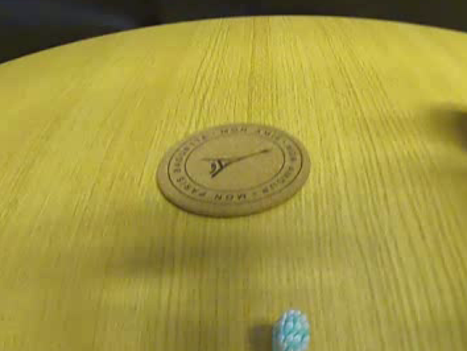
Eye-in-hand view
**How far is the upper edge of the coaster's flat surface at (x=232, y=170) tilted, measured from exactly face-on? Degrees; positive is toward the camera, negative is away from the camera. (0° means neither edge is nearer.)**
-49

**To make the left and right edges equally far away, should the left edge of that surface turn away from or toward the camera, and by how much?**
Turn it 7° toward the camera

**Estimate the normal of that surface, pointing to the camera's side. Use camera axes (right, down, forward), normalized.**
[-0.08, -0.75, -0.66]

